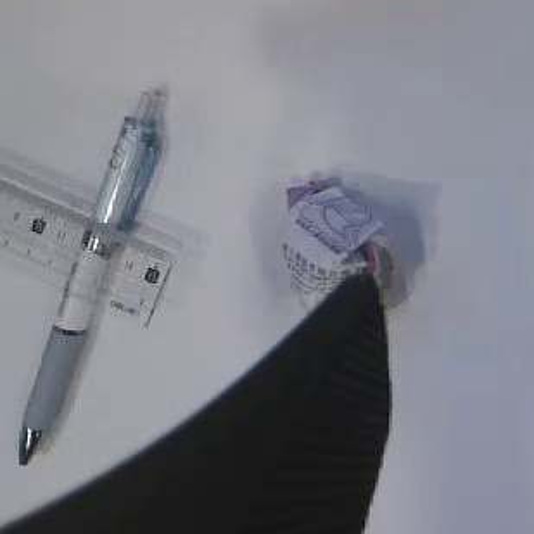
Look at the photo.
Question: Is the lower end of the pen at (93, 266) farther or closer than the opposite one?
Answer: Farther

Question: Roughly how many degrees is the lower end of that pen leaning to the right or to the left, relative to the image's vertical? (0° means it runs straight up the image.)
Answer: Left by 20 deg

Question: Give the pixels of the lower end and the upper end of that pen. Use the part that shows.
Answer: (22, 464) and (158, 90)

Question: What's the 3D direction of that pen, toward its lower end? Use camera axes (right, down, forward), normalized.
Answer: x=-0.30, y=0.92, z=0.24

